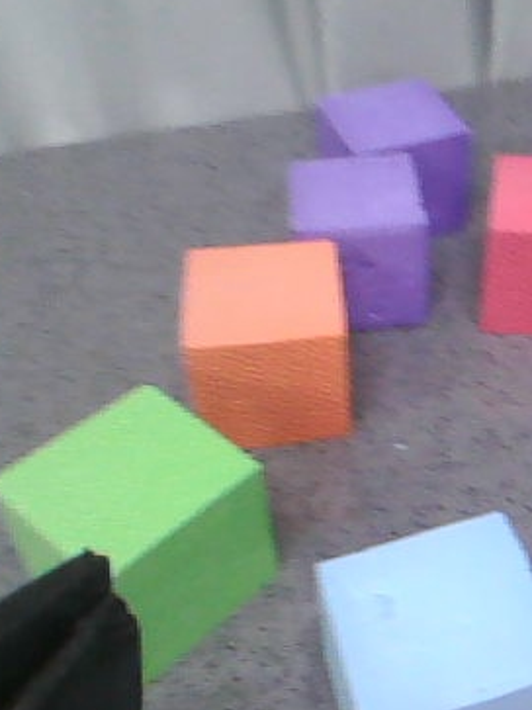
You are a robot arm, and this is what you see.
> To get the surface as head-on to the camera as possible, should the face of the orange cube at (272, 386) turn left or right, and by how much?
turn it 5° left
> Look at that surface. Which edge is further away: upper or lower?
lower
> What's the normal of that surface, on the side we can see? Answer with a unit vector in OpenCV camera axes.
[0.05, 0.69, -0.72]
